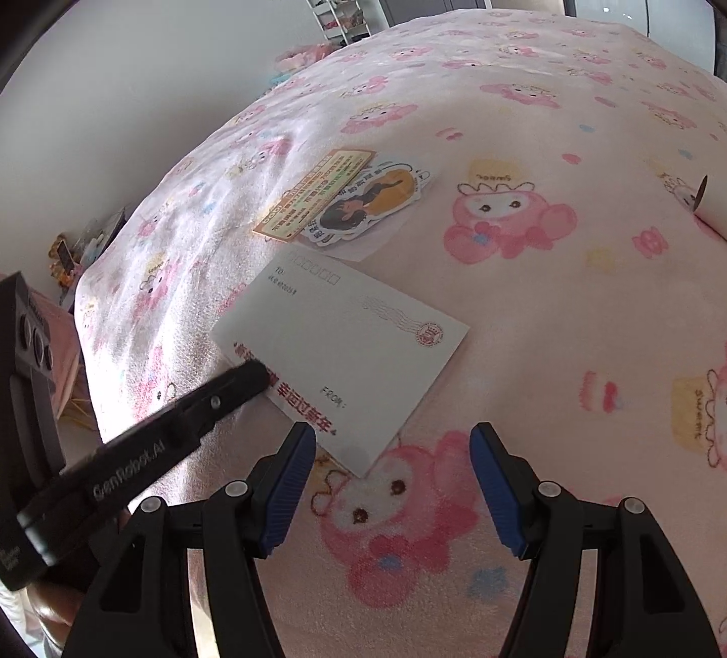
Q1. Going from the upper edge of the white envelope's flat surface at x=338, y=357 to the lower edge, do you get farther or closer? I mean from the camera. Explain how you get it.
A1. Normal (right, down, forward): (-0.28, -0.46, -0.84)
Result: closer

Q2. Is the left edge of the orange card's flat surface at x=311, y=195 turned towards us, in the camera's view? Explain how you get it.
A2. Normal (right, down, forward): (-0.36, -0.43, -0.83)
Result: nope

